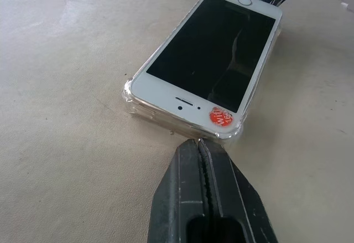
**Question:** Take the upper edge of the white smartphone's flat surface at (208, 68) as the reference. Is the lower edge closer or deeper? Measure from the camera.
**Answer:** closer

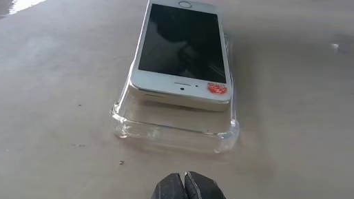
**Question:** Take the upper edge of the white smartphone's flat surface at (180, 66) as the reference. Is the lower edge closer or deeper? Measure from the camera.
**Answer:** closer

